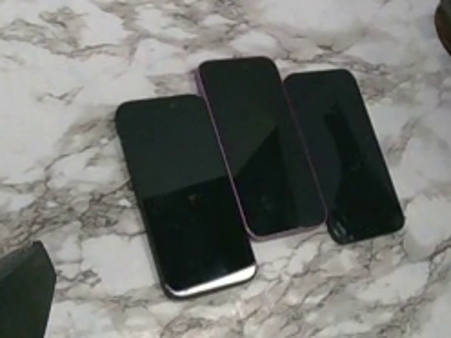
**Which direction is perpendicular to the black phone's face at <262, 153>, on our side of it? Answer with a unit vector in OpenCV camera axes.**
(0.37, -0.37, -0.85)

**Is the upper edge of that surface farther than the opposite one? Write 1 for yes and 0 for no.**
1

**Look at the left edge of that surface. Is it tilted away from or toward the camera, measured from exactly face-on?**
Toward.

